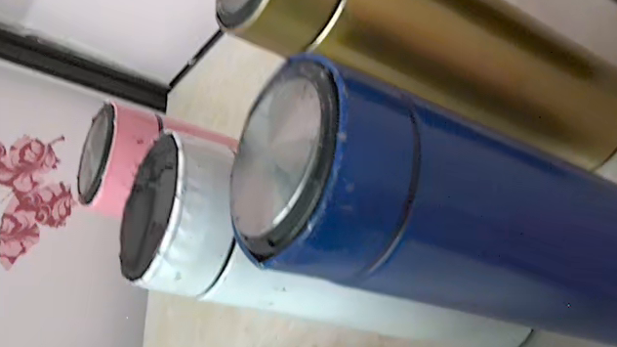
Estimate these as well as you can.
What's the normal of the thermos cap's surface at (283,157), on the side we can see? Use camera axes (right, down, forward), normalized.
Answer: (-0.80, -0.29, -0.53)
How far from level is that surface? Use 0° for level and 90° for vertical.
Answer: 2°
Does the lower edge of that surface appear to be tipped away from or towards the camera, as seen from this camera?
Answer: towards the camera
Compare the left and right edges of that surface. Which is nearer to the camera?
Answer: the right edge
